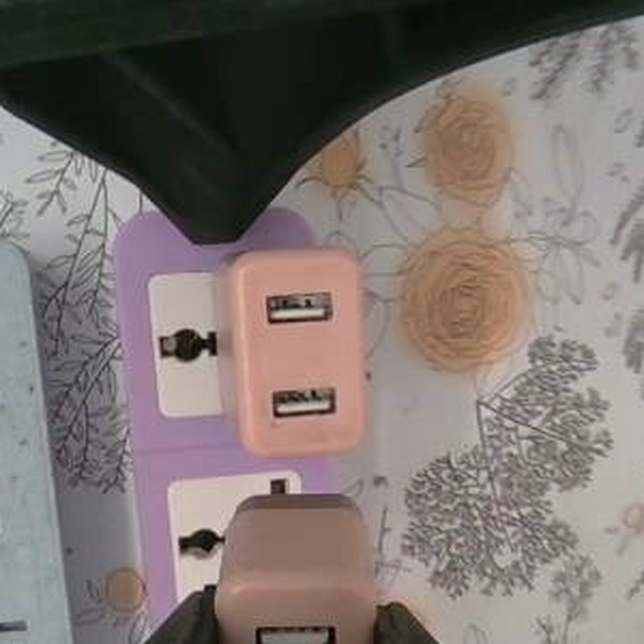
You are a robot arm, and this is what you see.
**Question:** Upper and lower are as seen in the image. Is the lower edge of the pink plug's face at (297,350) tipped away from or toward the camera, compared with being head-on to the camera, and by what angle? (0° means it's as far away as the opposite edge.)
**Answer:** 4 deg away

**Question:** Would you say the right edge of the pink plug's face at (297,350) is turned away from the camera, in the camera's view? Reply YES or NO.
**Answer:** YES

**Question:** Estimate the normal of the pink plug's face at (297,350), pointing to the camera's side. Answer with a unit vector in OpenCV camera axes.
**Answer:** (0.20, 0.04, -0.98)

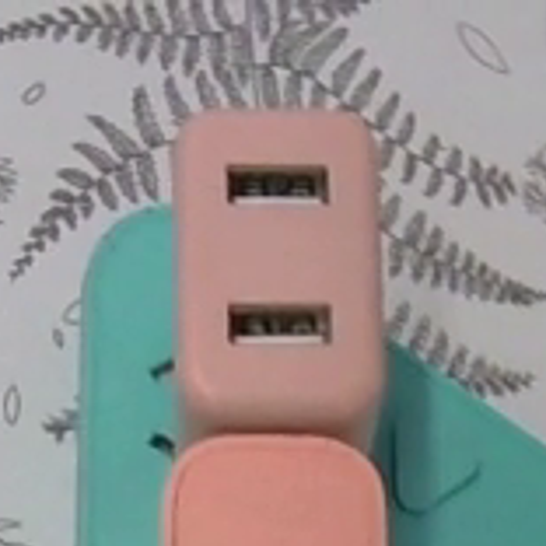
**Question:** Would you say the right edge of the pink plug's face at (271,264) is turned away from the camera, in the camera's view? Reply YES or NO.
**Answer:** YES

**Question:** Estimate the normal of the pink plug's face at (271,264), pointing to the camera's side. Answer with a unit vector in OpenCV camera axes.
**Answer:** (0.14, -0.46, -0.88)

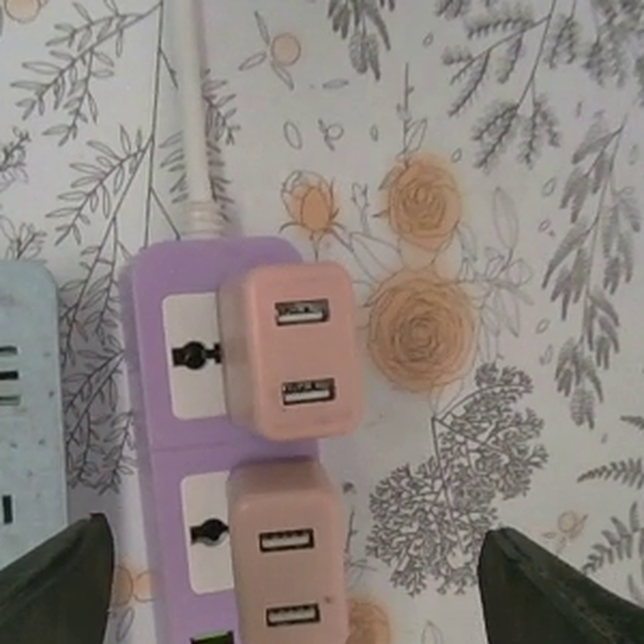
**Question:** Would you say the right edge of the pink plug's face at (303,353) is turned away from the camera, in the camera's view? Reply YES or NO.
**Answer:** YES

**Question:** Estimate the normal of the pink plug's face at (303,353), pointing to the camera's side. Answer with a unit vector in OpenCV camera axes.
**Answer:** (0.27, -0.02, -0.96)

